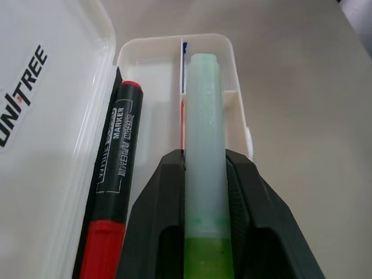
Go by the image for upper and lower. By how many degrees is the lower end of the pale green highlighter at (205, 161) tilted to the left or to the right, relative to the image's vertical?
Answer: 3 deg right.
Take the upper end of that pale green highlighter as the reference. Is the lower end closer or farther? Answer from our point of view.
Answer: Closer.
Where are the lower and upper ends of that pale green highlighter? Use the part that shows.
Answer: (211, 278) and (200, 53)
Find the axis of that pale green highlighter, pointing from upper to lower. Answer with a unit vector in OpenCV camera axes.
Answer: (0.00, 0.87, -0.50)
